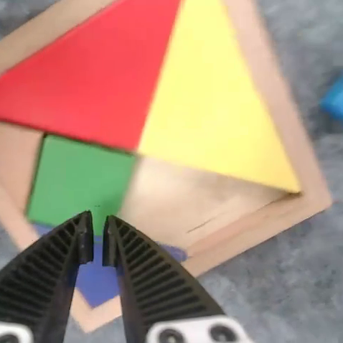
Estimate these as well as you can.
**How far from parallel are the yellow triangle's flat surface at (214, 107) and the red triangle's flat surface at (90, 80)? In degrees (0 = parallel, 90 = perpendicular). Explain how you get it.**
Normal (right, down, forward): (0.19, 0.25, -0.95)
Other normal: (0.18, 0.23, -0.96)
Result: 1°.

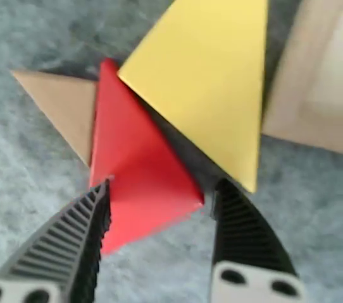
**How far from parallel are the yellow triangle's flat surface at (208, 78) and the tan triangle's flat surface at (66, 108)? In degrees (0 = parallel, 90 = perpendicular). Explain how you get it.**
Normal (right, down, forward): (-0.05, 0.37, -0.93)
Other normal: (-0.01, 0.37, -0.93)
Result: 2°.

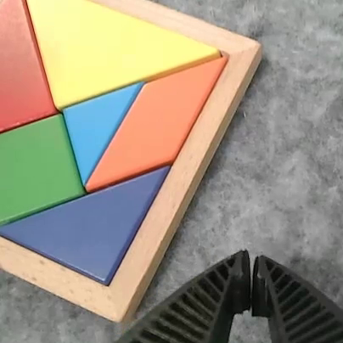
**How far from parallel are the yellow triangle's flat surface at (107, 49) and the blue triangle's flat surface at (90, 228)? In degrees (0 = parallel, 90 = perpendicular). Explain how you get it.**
Normal (right, down, forward): (-0.28, -0.34, -0.90)
Other normal: (-0.26, -0.32, -0.91)
Result: 2°.

